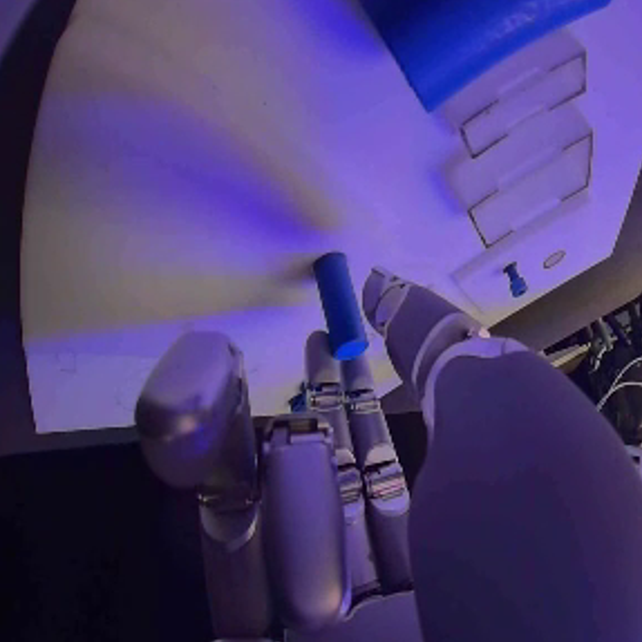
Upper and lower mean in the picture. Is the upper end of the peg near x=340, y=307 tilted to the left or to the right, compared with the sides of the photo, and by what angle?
Left by 11°.

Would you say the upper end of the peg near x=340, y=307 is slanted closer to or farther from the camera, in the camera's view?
Farther.

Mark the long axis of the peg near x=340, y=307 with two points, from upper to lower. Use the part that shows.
x=330, y=252 and x=350, y=360

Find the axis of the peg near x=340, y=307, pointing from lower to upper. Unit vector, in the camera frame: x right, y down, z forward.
(-0.18, -0.85, 0.50)

